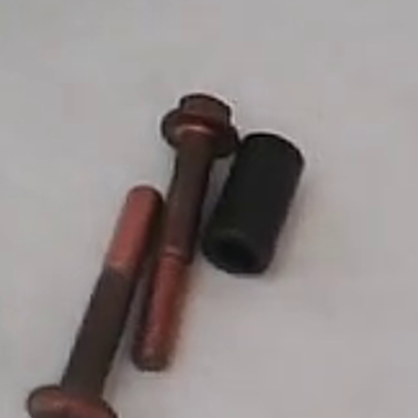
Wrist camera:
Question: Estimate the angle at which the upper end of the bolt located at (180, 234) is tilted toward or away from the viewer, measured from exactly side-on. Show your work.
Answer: Ends: upper (207, 95); lower (153, 371)
Axis, lower to upper (right, down, forward): x=0.16, y=-0.82, z=0.55
Result: Away by 33°.

